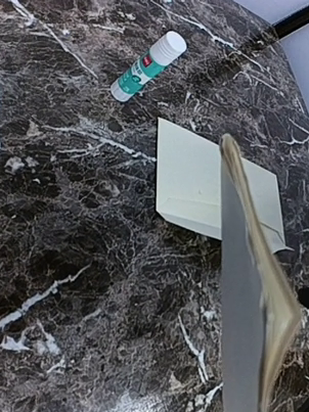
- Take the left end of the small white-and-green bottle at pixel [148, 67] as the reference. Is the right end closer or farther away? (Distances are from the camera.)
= closer
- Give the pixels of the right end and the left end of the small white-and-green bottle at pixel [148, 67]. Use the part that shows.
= [182, 38] and [115, 97]
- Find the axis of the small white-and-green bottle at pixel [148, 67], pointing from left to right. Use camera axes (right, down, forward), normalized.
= x=0.60, y=-0.33, z=-0.73
